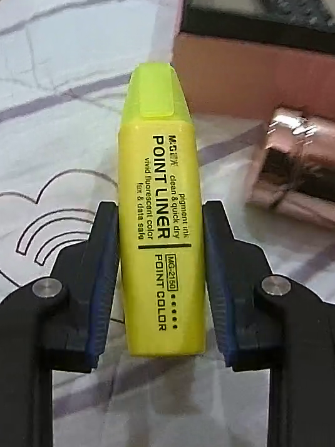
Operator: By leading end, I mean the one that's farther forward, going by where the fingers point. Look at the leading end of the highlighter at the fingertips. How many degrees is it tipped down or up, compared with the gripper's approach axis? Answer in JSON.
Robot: {"direction": "up", "degrees": 46}
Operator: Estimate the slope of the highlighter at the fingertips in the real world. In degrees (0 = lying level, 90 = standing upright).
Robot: 10°
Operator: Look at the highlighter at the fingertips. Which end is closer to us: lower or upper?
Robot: lower
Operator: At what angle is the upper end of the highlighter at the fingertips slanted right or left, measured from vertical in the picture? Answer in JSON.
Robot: {"direction": "left", "degrees": 2}
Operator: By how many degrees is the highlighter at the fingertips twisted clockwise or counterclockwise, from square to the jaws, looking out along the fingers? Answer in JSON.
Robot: {"direction": "counterclockwise", "degrees": 3}
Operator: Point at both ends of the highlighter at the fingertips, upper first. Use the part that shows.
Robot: (x=153, y=62) and (x=166, y=356)
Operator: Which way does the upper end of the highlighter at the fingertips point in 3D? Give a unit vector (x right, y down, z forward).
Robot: x=-0.05, y=-0.98, z=0.21
